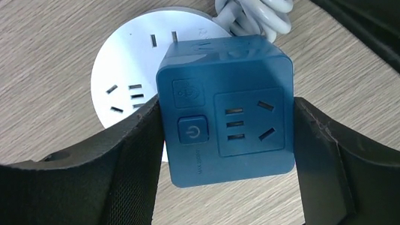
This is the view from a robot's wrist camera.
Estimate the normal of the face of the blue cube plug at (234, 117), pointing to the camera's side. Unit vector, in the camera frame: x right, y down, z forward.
(-0.03, 0.36, -0.93)

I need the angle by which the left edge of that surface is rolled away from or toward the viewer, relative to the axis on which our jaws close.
toward by 5°

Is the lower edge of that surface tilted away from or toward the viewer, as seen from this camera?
away

